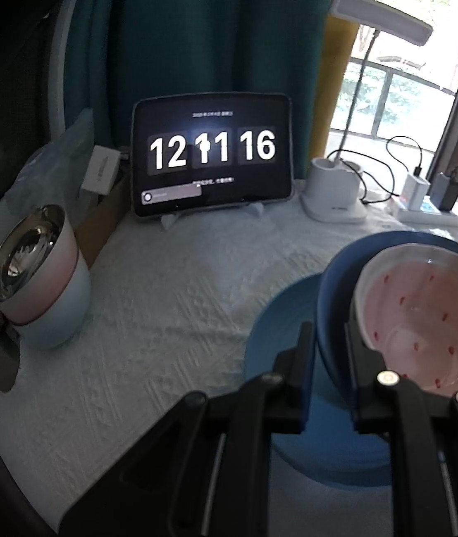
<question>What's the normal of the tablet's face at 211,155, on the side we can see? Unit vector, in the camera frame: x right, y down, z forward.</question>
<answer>x=0.15, y=0.25, z=-0.96</answer>
